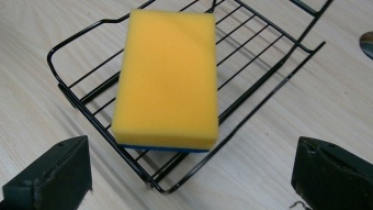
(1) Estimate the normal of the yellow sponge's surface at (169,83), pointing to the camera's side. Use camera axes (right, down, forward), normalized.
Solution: [0.10, -0.48, -0.87]
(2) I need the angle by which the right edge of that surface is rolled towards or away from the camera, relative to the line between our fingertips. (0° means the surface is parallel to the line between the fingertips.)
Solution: 2 deg away from the camera
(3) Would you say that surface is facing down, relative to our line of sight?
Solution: nope
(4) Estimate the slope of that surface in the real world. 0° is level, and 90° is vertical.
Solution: 2 deg
